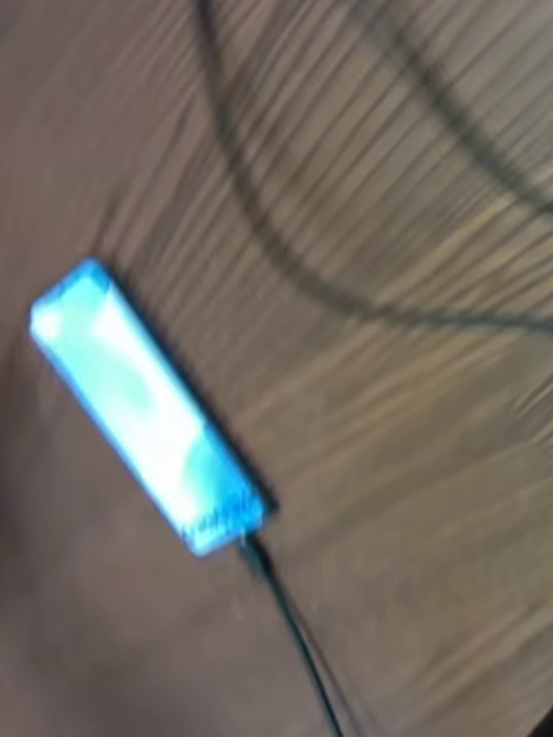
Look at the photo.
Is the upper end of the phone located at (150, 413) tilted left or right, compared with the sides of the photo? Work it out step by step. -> Ends: upper (51, 274); lower (239, 539)
Result: left
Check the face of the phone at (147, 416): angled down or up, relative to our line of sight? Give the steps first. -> Normal (right, down, forward): [-0.72, 0.35, -0.60]
Result: down
